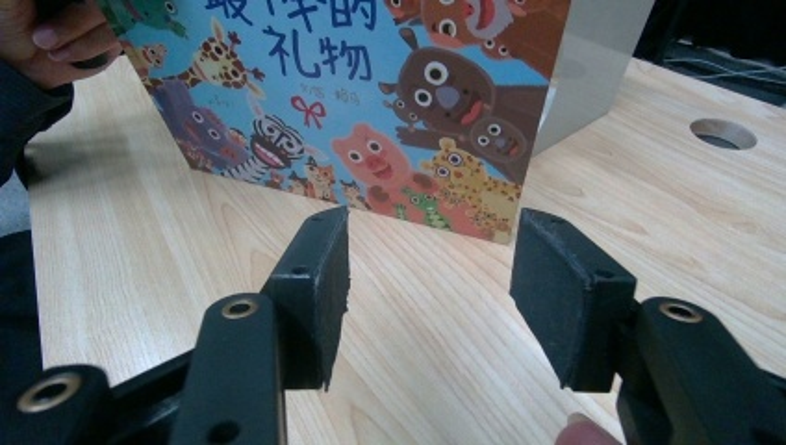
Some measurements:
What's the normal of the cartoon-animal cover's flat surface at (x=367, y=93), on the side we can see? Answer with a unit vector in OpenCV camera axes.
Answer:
(-0.35, 0.72, -0.60)
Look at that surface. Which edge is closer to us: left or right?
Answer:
Right.
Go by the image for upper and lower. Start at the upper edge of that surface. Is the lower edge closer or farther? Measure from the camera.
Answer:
Farther.
